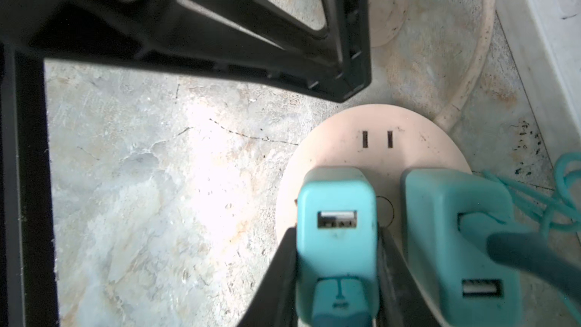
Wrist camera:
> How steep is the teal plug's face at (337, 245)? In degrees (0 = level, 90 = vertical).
4 deg
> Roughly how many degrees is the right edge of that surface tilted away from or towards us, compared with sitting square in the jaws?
0 deg
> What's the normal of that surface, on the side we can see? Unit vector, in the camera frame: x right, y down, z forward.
(-0.17, 0.01, -0.99)
